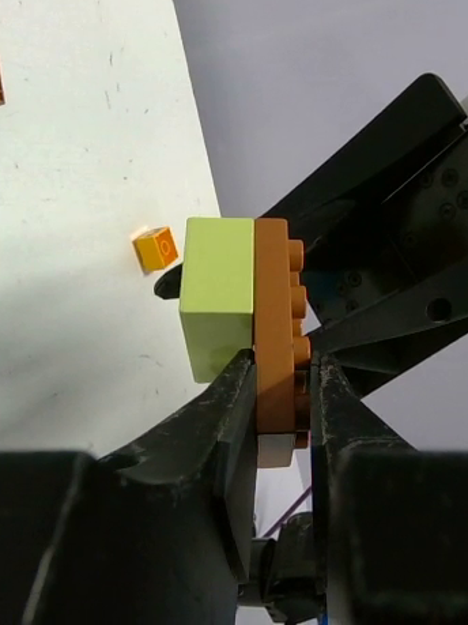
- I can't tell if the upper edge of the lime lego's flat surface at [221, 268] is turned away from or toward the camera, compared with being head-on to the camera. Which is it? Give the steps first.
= Normal (right, down, forward): x=-0.07, y=-0.48, z=-0.88
Result: Away.
